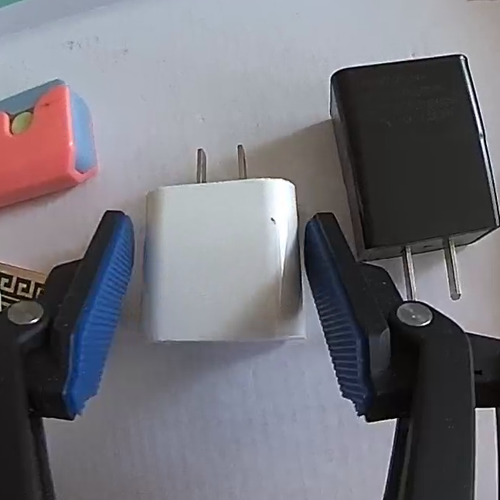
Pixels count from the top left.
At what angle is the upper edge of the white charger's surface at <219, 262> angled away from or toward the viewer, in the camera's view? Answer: 7° away.
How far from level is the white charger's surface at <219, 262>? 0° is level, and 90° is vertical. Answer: 6°.
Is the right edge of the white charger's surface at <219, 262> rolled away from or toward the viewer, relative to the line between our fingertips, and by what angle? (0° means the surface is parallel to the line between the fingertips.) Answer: 8° toward.
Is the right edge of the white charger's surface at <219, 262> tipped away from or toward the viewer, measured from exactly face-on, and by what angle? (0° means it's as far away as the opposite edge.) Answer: 8° toward.
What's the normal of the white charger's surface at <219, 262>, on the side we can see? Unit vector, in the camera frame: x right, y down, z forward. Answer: (-0.07, -0.14, -0.99)
